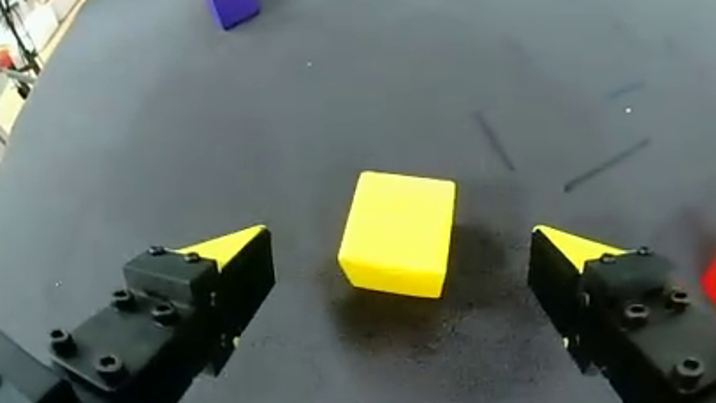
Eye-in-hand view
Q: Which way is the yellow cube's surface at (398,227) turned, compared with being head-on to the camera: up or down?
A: up
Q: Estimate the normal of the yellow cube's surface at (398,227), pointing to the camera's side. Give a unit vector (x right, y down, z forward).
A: [-0.14, -0.46, -0.88]
